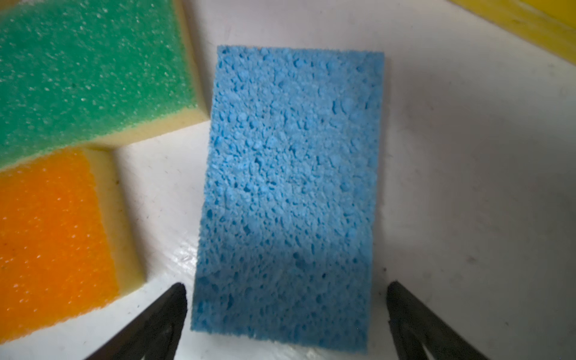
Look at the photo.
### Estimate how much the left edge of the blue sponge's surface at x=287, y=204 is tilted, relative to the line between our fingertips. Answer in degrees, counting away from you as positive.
4

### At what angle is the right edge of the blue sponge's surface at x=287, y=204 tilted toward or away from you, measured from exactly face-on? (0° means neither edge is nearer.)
toward me by 4°

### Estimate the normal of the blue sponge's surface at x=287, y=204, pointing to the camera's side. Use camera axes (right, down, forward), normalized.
x=-0.06, y=-0.03, z=-1.00

